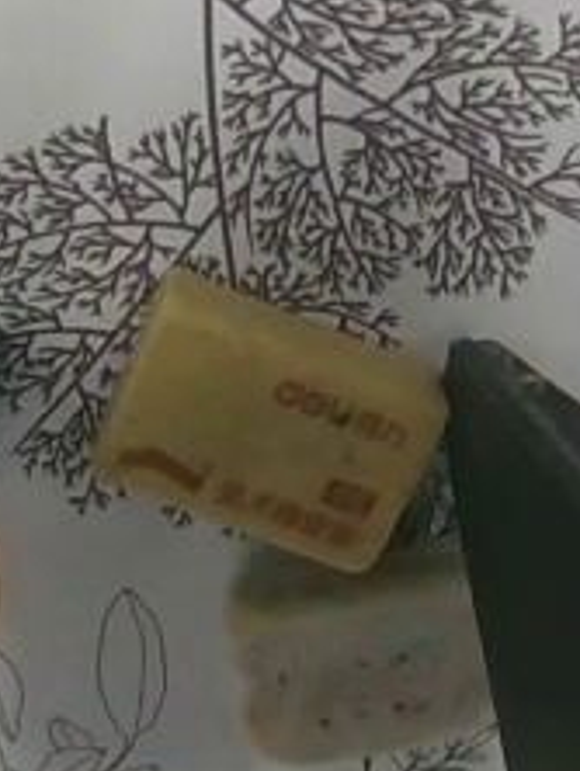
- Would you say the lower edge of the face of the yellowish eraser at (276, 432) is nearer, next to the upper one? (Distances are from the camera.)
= no
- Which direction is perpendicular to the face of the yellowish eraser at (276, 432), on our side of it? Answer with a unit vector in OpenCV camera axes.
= (0.09, 0.39, -0.92)
